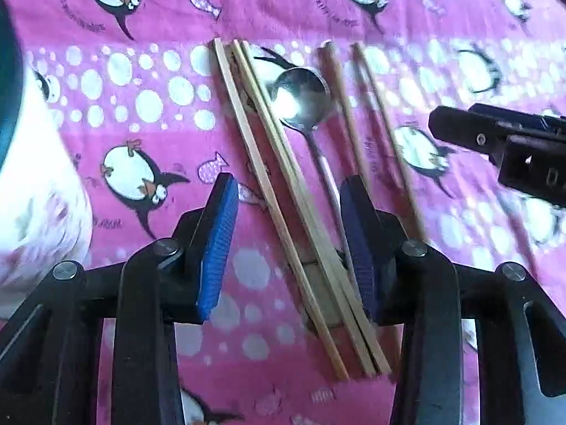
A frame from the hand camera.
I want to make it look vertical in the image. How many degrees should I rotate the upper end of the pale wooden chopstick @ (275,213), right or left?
turn it 21 degrees right

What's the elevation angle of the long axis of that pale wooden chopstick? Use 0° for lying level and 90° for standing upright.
2 degrees

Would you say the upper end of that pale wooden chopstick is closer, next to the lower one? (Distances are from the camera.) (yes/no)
no

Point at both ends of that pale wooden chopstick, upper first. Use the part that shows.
(215,39) and (344,380)

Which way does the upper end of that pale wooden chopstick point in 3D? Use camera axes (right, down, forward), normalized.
(-0.35, -0.92, 0.17)

